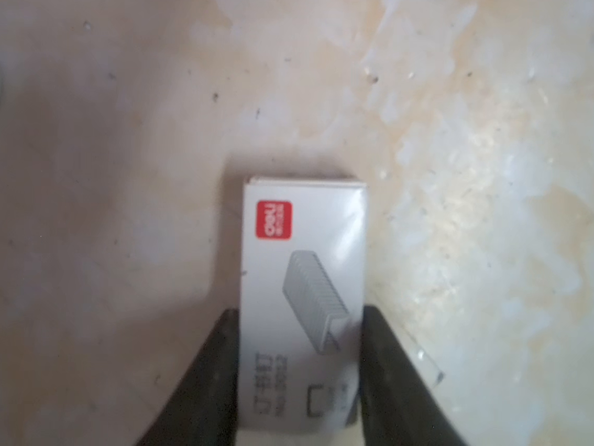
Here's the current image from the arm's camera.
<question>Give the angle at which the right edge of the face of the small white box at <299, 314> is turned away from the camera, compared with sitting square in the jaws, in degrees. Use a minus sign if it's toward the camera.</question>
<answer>1</answer>
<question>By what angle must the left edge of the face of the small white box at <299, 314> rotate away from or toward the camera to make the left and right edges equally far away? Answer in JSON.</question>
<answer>{"turn": "away", "degrees": 2}</answer>
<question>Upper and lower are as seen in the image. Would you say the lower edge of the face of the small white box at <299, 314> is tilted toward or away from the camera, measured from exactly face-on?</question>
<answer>Away</answer>
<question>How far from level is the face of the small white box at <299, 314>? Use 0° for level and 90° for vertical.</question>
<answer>1 deg</answer>
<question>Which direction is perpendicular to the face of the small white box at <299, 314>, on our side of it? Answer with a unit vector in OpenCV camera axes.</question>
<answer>[0.02, 0.24, -0.97]</answer>
